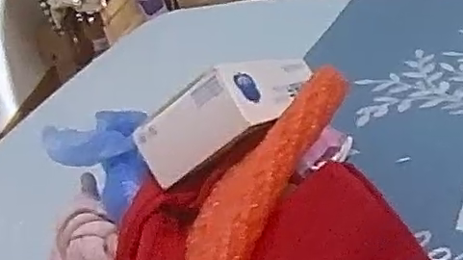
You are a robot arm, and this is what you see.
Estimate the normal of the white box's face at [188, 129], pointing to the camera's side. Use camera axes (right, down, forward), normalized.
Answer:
x=-0.41, y=0.20, z=-0.89
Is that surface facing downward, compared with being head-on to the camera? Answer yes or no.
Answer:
Yes
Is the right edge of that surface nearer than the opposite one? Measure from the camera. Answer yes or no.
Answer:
Yes
